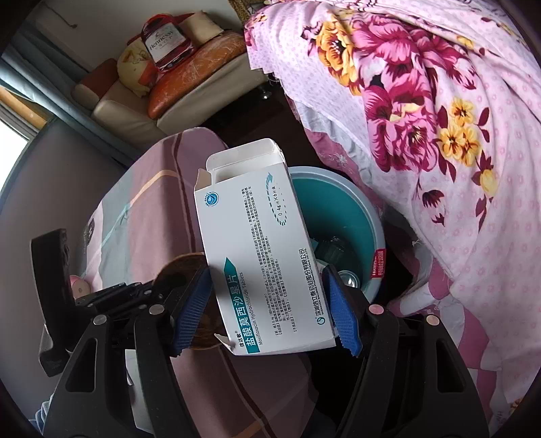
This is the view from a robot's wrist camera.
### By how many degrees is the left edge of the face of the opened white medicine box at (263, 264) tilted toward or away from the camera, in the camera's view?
9 deg away.

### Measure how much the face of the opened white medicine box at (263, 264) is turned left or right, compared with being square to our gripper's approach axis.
10 deg left.

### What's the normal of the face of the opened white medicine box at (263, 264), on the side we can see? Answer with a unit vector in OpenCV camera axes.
(-0.13, -0.21, -0.97)

